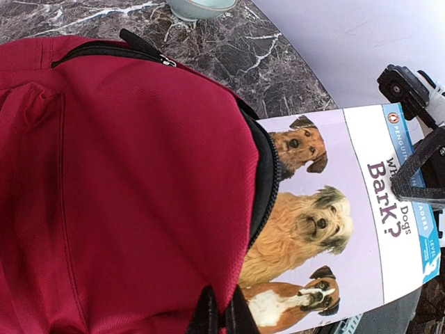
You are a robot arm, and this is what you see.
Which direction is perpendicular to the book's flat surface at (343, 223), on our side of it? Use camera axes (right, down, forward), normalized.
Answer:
(-0.10, -0.26, -0.96)
